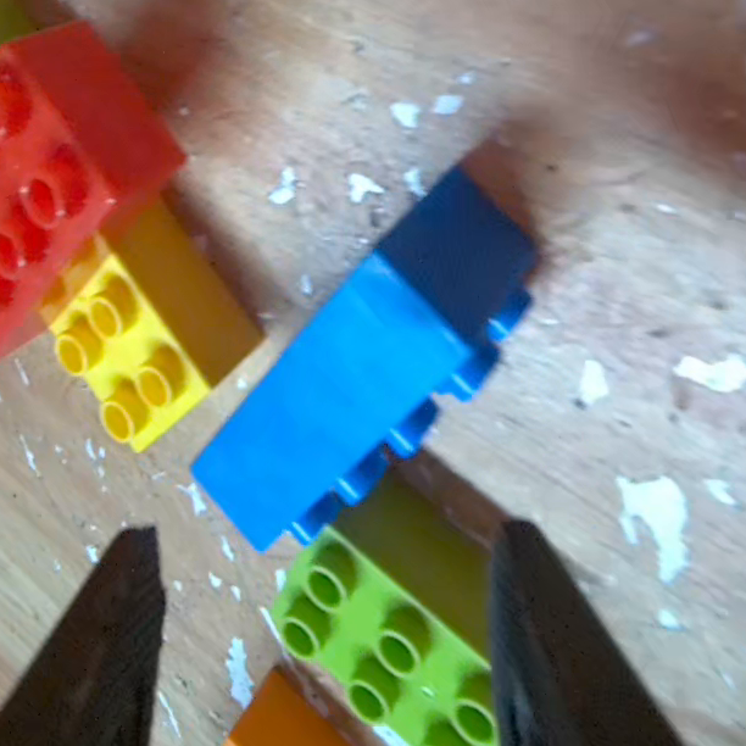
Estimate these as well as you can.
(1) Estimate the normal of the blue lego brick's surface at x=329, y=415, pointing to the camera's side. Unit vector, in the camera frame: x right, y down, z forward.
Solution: (-0.45, 0.51, -0.73)
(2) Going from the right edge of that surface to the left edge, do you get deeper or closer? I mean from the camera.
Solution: deeper
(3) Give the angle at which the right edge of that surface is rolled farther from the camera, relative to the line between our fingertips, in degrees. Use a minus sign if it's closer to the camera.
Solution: -29
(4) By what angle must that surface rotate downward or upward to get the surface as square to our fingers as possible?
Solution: turn it 8 deg downward
